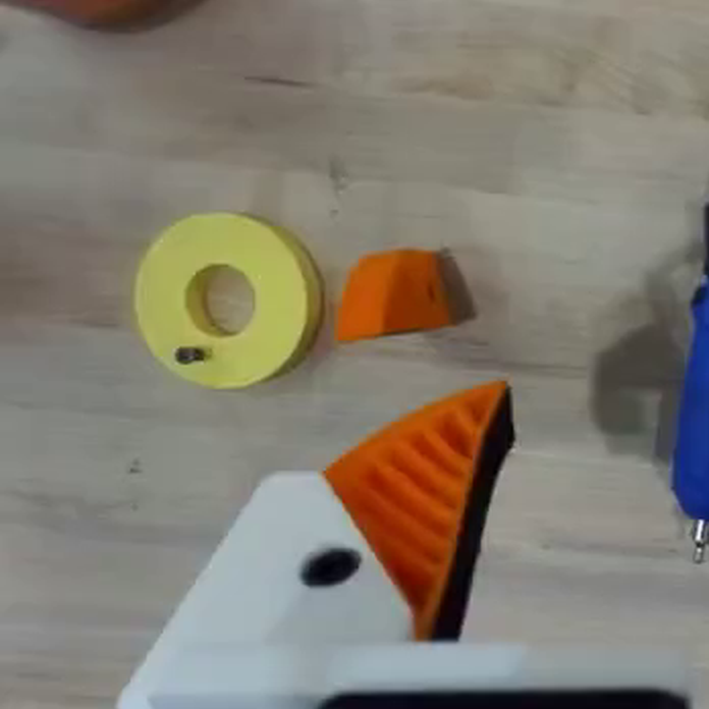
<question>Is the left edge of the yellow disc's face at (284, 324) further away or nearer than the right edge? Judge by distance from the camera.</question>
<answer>Further away</answer>
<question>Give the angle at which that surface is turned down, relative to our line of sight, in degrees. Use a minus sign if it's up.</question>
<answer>4</answer>
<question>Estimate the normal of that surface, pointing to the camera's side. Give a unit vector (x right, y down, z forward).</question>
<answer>[-0.41, 0.09, -0.91]</answer>
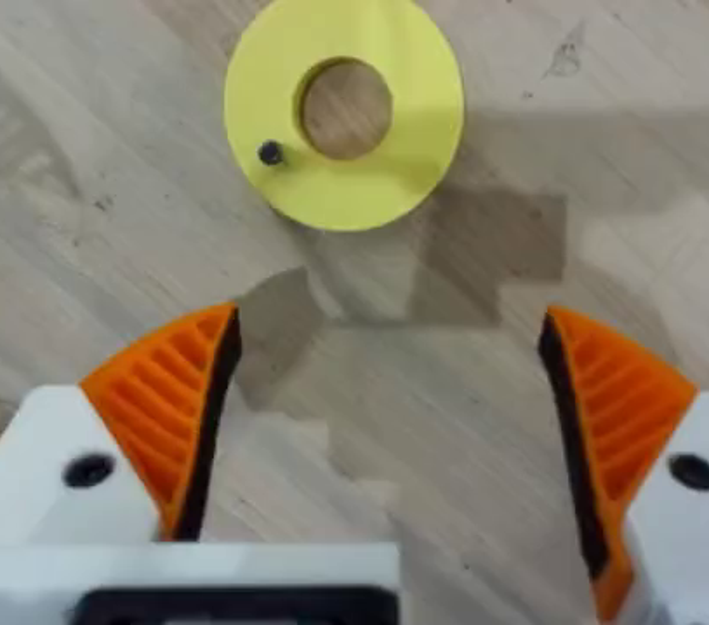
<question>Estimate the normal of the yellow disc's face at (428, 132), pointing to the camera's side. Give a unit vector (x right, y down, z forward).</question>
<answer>[-0.09, 0.23, -0.97]</answer>
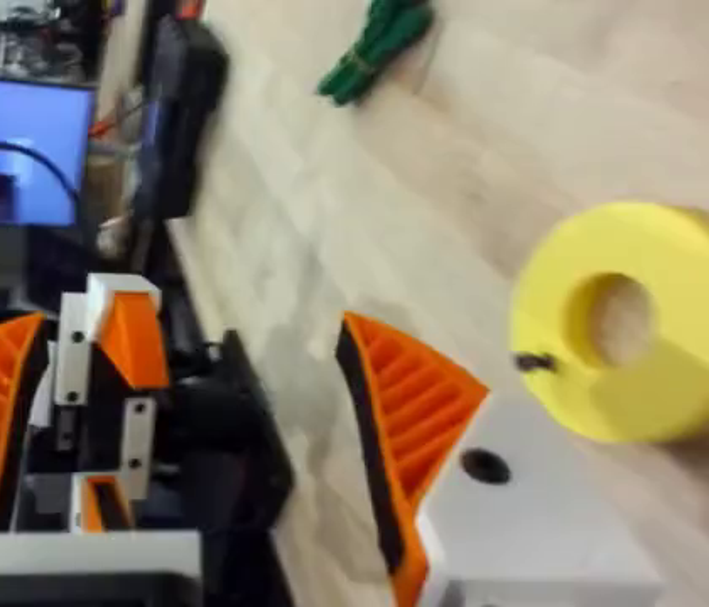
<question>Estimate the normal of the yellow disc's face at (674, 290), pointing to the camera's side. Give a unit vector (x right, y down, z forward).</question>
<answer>[-0.86, -0.05, -0.51]</answer>
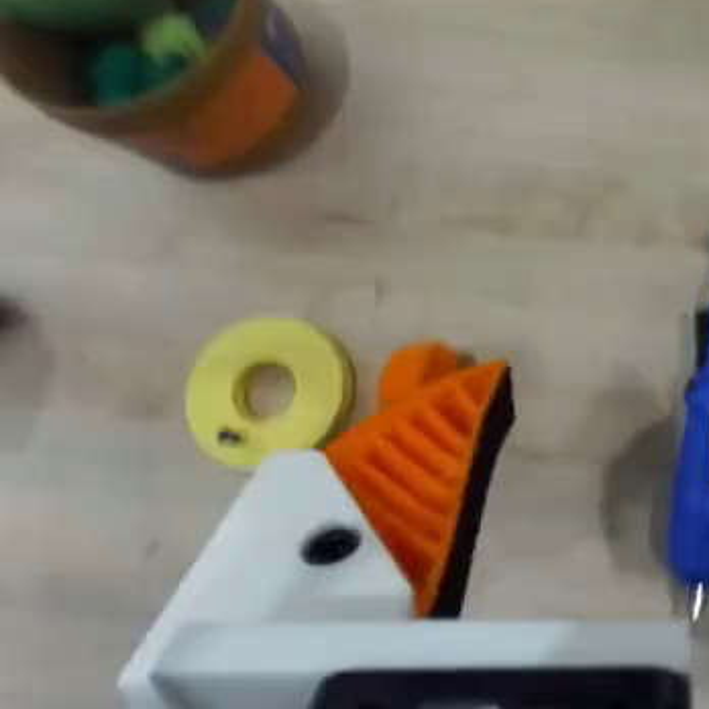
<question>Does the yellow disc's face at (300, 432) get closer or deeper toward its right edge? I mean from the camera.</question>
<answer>Closer</answer>
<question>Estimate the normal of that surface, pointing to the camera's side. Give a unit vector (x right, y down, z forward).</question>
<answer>[-0.38, -0.18, -0.91]</answer>
